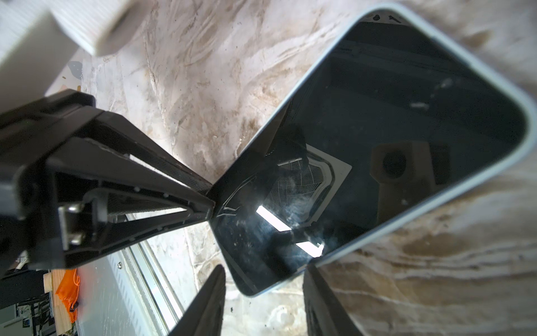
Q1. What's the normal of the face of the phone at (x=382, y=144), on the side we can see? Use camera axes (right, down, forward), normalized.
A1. x=-0.56, y=0.01, z=-0.83

